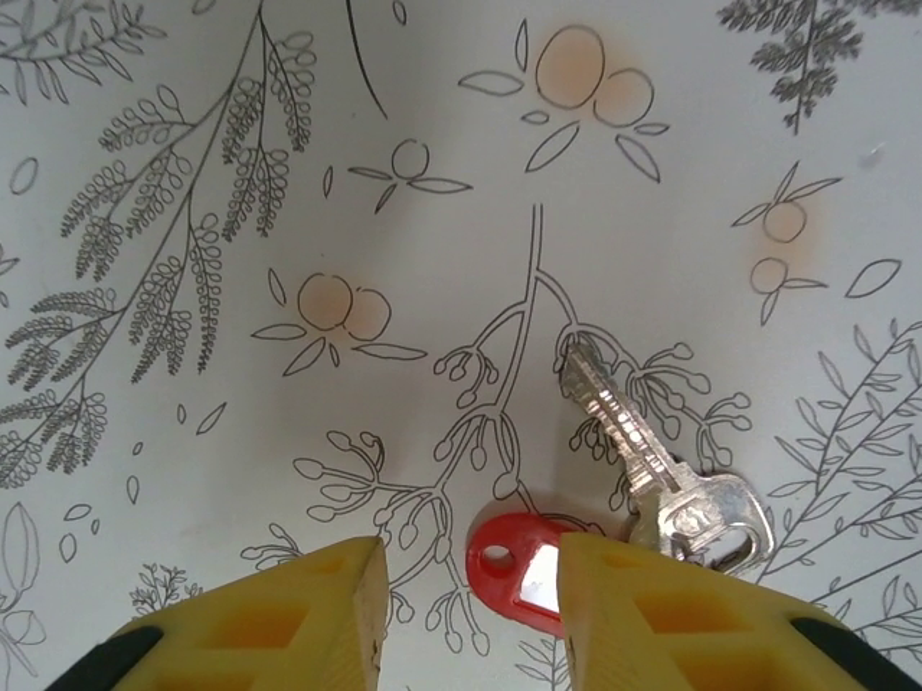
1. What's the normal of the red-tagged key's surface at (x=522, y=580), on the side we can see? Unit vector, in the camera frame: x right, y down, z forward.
(-0.14, 0.17, -0.97)
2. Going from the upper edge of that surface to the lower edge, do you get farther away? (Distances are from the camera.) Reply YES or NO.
YES
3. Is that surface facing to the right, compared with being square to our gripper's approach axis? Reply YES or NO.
NO
